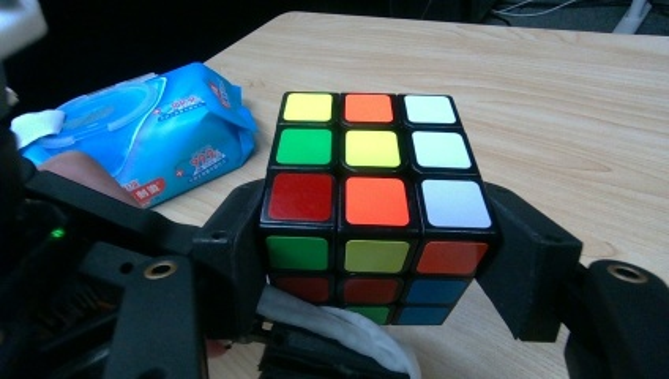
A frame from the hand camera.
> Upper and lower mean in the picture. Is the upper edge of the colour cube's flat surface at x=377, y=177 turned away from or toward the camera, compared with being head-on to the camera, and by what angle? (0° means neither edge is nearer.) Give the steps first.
Normal (right, down, forward): (0.01, -0.64, -0.77)
Result: Away by 42°
